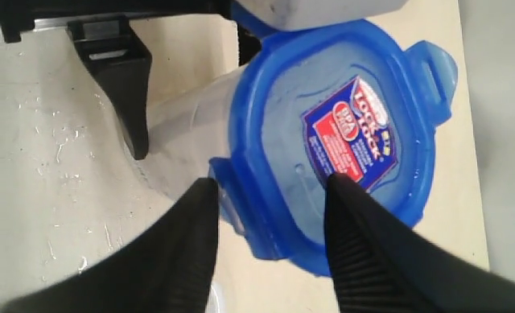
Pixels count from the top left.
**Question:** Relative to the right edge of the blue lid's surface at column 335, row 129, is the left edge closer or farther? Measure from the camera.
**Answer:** closer

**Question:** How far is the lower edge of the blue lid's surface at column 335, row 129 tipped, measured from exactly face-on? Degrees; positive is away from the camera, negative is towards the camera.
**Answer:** 1

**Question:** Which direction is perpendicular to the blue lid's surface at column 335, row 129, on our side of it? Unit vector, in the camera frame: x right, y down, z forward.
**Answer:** (0.47, 0.07, -0.88)

